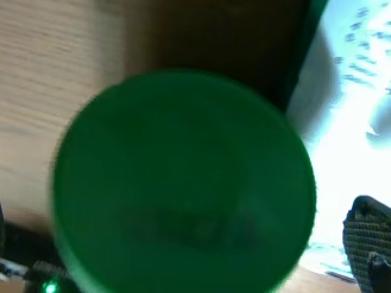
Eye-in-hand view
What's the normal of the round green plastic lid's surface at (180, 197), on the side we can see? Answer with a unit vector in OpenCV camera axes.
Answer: [0.09, -0.20, -0.97]
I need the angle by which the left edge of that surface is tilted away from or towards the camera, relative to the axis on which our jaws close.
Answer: 1 deg towards
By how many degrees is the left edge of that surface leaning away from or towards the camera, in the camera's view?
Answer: 3 deg towards
